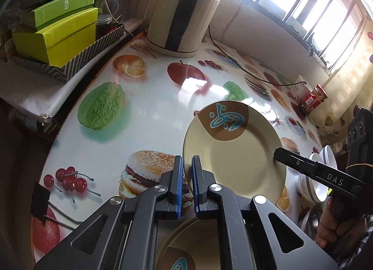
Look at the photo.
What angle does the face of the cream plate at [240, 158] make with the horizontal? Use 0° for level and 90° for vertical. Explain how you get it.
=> Normal (right, down, forward): (0.25, -0.35, -0.90)
Up: (0.32, -0.46, -0.83)
Result: 8 degrees
